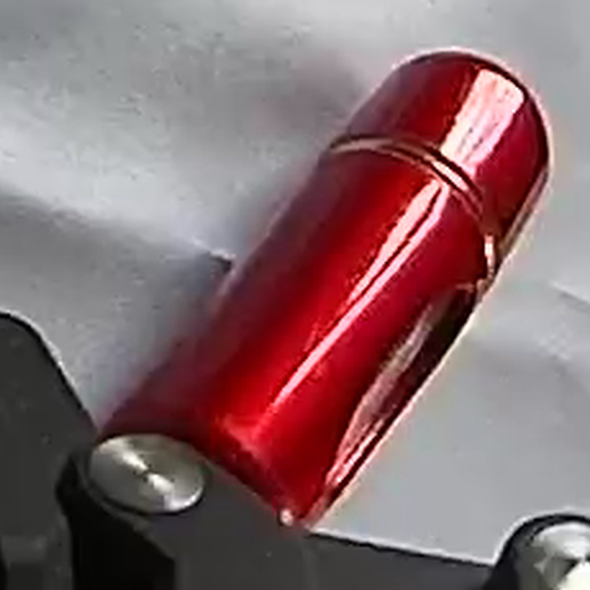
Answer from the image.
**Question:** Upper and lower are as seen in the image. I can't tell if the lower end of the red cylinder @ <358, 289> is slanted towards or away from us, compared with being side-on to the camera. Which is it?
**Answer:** Towards us.

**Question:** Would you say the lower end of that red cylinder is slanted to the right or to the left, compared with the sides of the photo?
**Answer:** To the left.

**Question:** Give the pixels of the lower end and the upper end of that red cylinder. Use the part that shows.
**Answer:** <201, 502> and <498, 65>

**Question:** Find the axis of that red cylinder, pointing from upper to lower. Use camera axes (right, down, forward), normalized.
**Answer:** x=-0.48, y=0.65, z=-0.59

